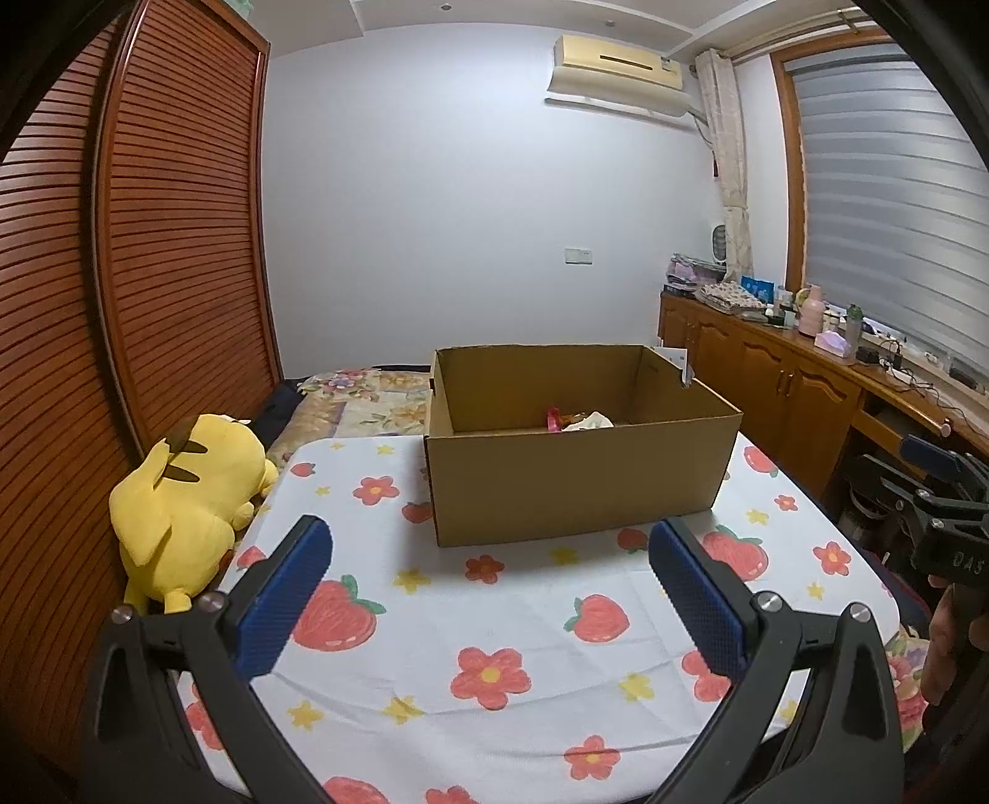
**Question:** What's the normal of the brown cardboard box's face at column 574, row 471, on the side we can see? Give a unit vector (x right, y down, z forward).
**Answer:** (0.12, 0.45, -0.88)

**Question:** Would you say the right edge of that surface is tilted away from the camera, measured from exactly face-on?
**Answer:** yes

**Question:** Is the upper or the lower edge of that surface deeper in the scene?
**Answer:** lower

